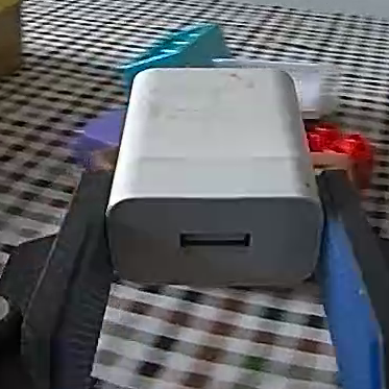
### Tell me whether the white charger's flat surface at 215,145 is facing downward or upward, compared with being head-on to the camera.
up

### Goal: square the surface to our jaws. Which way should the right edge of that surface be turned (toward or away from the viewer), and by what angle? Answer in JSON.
{"turn": "none", "degrees": 0}

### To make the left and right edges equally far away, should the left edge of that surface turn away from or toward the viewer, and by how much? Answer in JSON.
{"turn": "away", "degrees": 1}

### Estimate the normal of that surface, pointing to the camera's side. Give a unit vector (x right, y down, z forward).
x=-0.01, y=-0.74, z=-0.67

